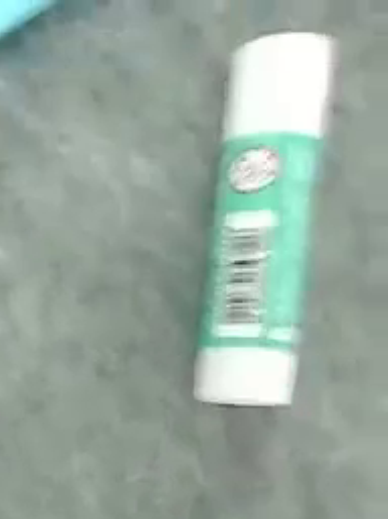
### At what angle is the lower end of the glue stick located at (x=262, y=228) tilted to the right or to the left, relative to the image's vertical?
Left by 7 deg

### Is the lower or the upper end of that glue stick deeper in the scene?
Upper

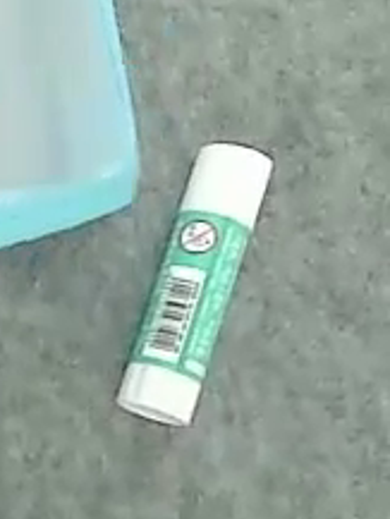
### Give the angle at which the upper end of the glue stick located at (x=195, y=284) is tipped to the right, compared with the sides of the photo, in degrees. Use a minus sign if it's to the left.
17

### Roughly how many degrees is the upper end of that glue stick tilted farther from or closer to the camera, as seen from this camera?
Farther by 16 deg

